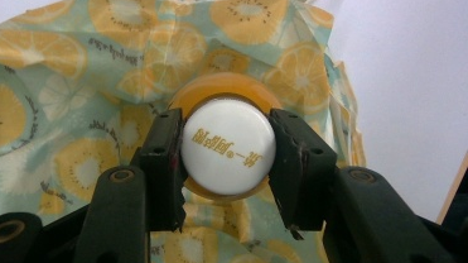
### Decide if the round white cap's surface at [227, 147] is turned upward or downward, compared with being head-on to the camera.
Down

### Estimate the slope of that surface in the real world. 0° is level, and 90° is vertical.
4°

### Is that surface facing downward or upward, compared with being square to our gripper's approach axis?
Up

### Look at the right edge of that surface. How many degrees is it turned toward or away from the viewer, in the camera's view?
Away by 1°

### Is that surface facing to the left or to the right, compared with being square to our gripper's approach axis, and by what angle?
Left by 5°

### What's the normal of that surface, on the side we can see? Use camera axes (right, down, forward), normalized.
(0.04, 0.12, -0.99)

